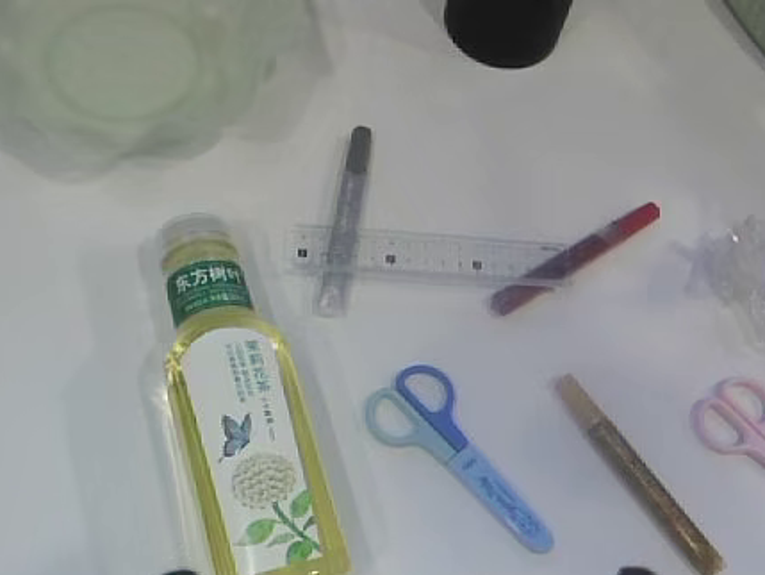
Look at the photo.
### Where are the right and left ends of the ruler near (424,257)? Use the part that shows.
(564,267) and (286,246)

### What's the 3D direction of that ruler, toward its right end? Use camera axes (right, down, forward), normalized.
[0.99, 0.07, 0.11]

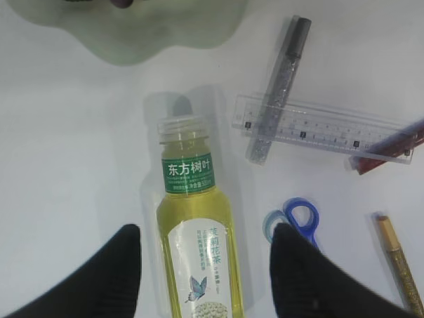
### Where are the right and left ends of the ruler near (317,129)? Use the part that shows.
(415,146) and (234,114)

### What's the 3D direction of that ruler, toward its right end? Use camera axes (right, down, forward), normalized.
[0.97, 0.16, 0.16]

